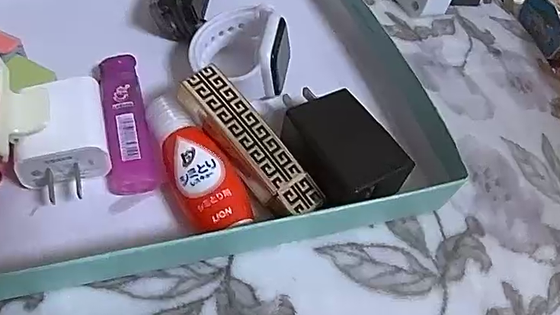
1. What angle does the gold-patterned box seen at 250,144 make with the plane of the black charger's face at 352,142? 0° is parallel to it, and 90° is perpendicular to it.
20 degrees
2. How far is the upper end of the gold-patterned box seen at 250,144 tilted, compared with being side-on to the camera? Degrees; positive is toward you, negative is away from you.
-10
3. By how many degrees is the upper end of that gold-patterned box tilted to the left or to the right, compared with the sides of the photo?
left by 39 degrees
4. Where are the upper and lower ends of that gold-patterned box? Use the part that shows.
190,73 and 306,218
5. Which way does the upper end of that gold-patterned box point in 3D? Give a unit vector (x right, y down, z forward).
(-0.62, -0.78, 0.10)
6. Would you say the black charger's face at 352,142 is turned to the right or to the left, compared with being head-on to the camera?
right
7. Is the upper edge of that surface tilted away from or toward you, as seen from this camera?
away
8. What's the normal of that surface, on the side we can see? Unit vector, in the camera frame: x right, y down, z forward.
(0.13, -0.63, -0.76)
